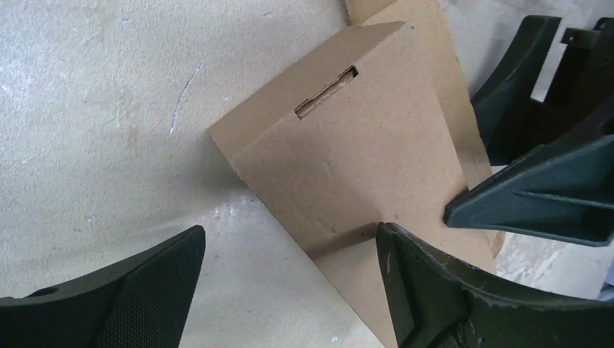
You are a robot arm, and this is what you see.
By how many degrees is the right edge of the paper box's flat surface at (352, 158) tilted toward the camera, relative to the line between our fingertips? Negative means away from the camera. -24
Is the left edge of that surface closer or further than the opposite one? Closer
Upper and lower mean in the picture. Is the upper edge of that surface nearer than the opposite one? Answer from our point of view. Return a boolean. True
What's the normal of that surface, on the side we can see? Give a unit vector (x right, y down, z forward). x=0.39, y=0.31, z=-0.87
